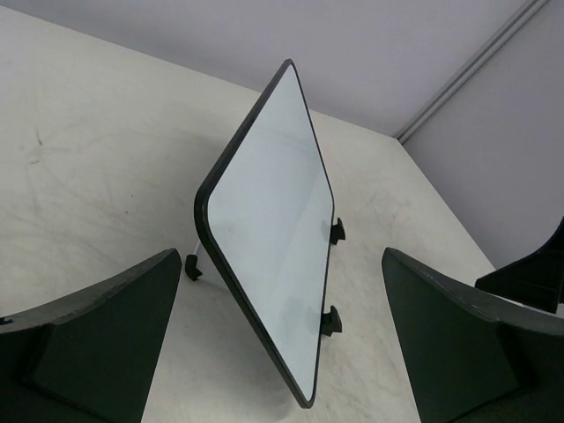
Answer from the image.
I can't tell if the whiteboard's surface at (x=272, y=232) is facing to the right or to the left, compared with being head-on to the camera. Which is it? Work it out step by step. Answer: Normal (right, down, forward): (0.94, -0.15, -0.31)
Result: Right
